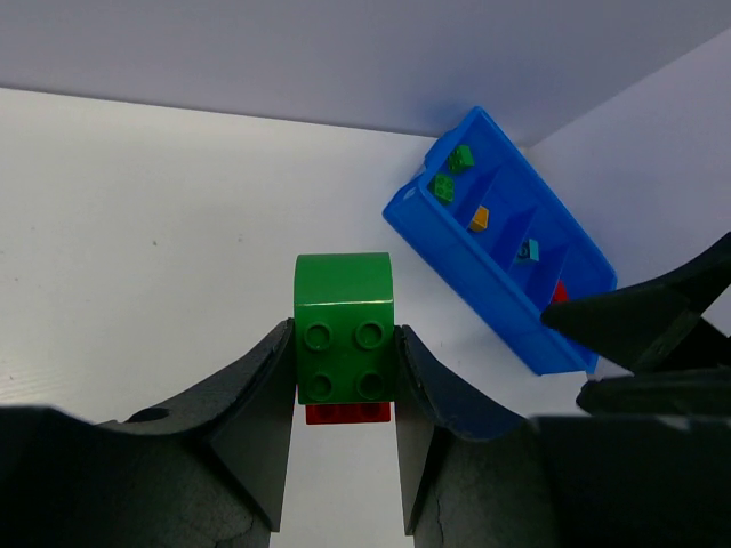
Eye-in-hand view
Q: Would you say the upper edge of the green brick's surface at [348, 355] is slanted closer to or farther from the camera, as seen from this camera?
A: Closer to the camera.
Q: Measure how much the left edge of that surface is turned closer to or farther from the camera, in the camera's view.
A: Closer to the camera by 2°.
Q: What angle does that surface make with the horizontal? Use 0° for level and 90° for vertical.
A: 38°.
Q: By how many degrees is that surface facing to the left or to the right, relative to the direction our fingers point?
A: To the right by 6°.
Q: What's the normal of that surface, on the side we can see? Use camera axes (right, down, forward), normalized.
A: [0.07, 0.17, -0.98]
